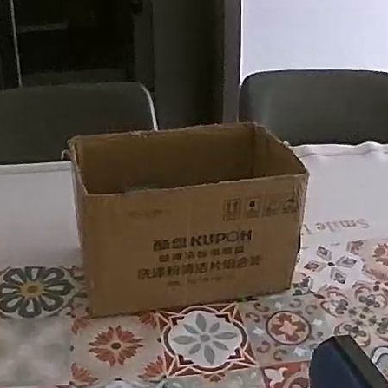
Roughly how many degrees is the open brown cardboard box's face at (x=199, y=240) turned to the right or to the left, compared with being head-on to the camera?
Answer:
18 degrees right.
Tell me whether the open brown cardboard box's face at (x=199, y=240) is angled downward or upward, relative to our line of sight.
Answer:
Down.
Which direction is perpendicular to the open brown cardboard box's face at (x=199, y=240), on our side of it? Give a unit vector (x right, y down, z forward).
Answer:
(0.25, 0.49, -0.84)
